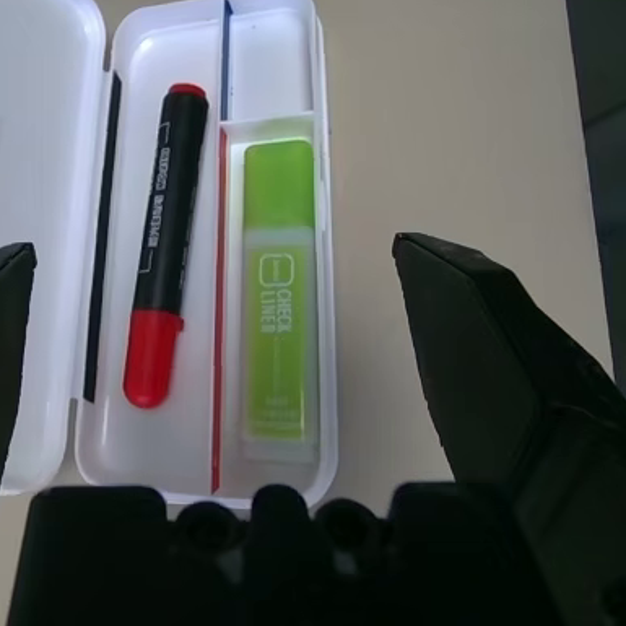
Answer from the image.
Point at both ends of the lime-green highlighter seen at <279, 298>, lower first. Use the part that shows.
<278, 462> and <279, 140>

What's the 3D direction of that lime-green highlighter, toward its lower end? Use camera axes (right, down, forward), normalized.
x=0.00, y=0.98, z=-0.21

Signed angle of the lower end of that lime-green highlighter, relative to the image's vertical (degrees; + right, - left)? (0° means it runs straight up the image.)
0

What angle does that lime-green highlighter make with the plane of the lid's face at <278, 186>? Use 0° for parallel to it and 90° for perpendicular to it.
2 degrees

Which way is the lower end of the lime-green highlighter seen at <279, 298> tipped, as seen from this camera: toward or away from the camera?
toward

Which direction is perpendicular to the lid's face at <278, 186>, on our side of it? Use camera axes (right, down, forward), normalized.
x=-0.09, y=-0.17, z=-0.98

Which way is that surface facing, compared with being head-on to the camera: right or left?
left

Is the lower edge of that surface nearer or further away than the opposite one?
nearer

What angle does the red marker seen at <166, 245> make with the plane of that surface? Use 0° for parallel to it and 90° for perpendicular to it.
5 degrees

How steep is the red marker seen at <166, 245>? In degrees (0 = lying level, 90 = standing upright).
9 degrees

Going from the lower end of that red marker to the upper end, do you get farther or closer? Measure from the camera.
farther

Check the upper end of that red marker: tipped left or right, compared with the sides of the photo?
right

